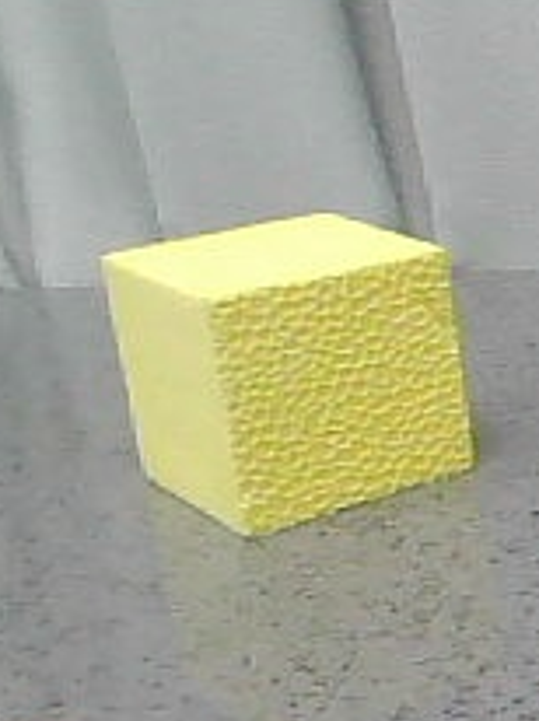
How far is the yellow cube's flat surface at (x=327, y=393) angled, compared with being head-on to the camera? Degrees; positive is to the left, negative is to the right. -26
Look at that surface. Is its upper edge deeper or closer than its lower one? closer
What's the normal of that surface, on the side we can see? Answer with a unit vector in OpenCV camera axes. (0.41, 0.20, -0.89)
